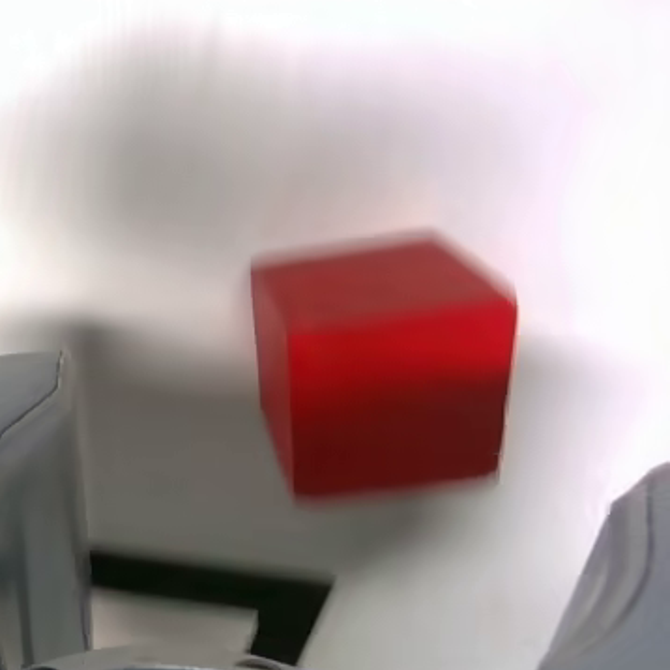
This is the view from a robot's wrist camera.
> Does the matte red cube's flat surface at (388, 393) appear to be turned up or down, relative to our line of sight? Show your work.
Normal (right, down, forward): (0.26, 0.37, -0.89)
Result: Down.
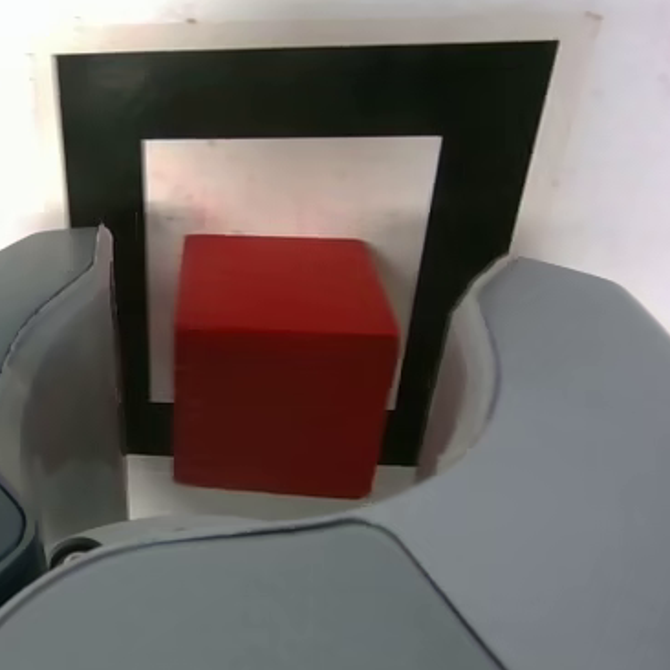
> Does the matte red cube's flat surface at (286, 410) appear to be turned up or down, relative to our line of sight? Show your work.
Normal (right, down, forward): (0.11, 0.49, -0.86)
Result: Down.
